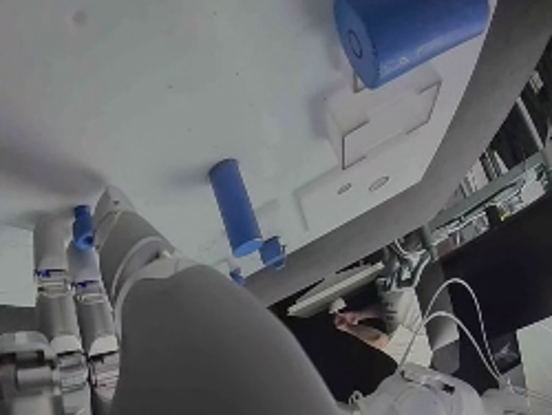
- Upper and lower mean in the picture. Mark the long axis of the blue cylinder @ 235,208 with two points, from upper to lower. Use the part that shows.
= 219,163 and 251,253
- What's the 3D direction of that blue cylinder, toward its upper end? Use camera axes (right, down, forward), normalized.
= [-0.39, -0.83, 0.40]
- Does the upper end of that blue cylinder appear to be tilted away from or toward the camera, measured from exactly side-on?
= away from the camera
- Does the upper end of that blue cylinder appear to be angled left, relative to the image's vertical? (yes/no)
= yes
